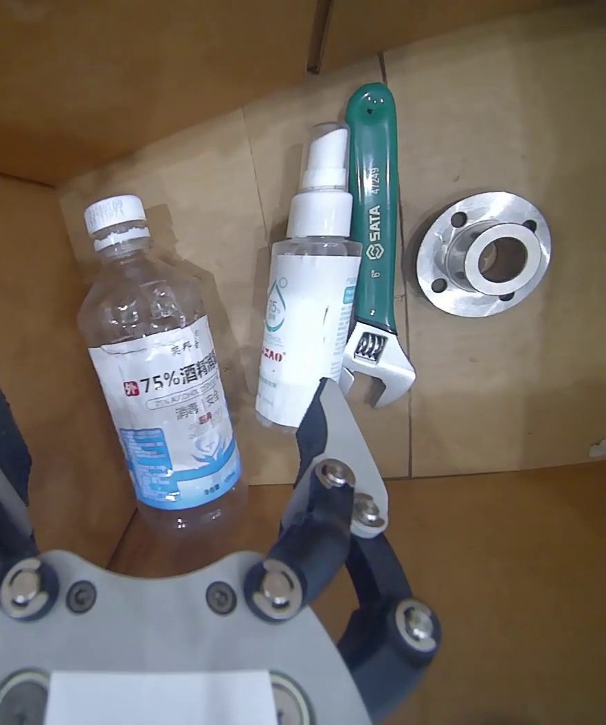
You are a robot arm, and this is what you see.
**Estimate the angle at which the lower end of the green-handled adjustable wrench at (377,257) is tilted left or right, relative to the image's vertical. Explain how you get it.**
Ends: lower (374,407); upper (371,83)
Result: Right by 1 degree.

